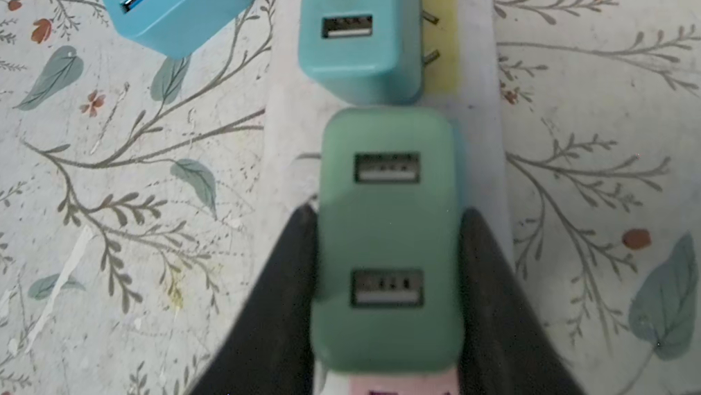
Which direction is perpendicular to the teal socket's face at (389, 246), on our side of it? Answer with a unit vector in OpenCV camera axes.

(-0.09, 0.00, -1.00)

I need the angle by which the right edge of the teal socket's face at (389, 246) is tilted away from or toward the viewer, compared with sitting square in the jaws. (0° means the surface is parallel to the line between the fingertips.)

toward by 1 deg

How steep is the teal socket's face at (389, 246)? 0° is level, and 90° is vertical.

10 deg

